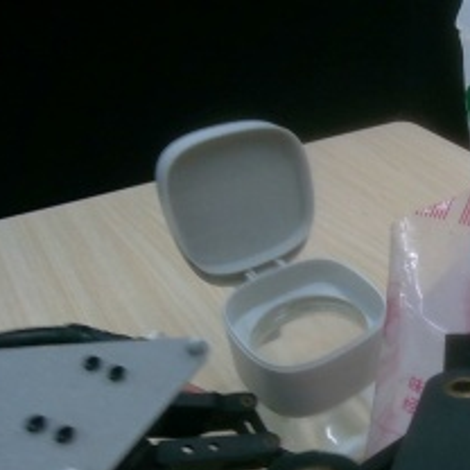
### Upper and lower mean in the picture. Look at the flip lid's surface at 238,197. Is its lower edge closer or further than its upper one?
further

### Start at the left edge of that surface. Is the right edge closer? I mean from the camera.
nope

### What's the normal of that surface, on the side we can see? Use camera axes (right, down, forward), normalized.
[0.46, 0.38, -0.80]

